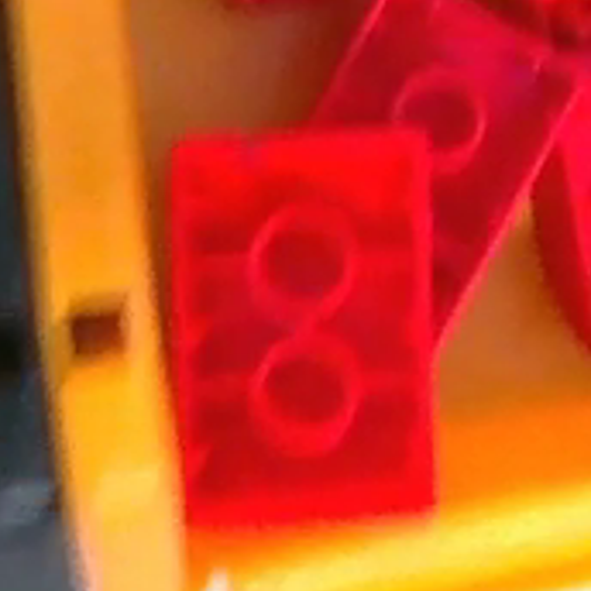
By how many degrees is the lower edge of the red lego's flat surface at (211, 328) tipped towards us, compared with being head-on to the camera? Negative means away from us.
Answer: -5
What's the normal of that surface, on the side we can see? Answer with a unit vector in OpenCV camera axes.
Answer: (0.03, 0.07, -1.00)
